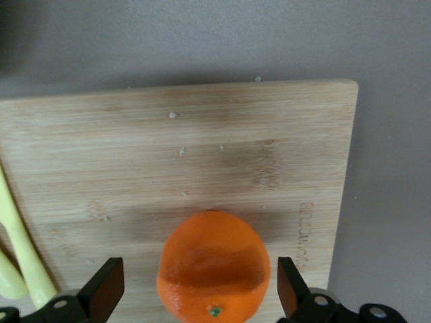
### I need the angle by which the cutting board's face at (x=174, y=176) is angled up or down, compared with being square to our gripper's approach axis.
18° down

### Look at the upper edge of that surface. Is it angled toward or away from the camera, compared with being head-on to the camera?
toward

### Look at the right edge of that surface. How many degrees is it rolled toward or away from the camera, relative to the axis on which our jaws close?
1° away

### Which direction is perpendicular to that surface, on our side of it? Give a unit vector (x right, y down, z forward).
x=0.01, y=0.39, z=-0.92

